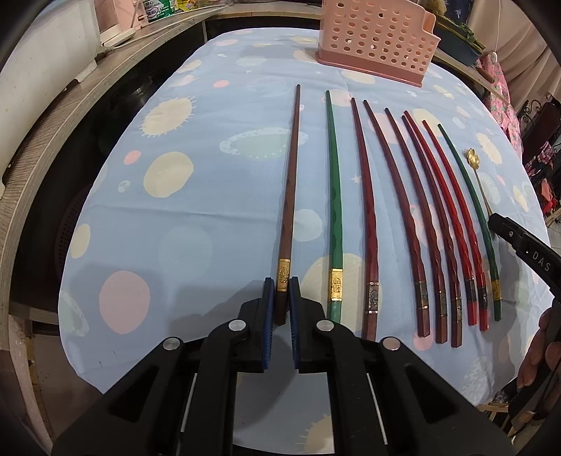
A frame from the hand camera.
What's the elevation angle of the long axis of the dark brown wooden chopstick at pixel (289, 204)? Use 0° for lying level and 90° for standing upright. 0°
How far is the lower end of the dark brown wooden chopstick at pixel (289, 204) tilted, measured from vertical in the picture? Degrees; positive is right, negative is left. -5
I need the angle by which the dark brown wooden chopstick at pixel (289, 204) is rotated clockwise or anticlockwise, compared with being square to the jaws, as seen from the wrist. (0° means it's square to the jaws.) 6° clockwise
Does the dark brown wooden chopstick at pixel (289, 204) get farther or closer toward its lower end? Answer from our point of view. closer
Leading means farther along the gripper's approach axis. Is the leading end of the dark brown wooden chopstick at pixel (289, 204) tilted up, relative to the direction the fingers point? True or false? true
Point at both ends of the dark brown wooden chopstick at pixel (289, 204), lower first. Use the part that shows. (278, 325) and (298, 84)
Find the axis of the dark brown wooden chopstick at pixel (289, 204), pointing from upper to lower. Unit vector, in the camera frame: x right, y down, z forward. [-0.09, 0.91, -0.39]
